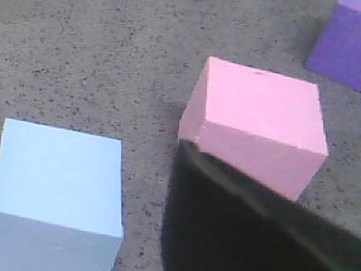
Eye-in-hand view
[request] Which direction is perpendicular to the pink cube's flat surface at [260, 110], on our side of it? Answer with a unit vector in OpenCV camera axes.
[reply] [0.29, -0.69, -0.67]
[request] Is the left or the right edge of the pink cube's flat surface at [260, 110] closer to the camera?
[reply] Left
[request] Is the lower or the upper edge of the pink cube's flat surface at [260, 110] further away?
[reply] Upper
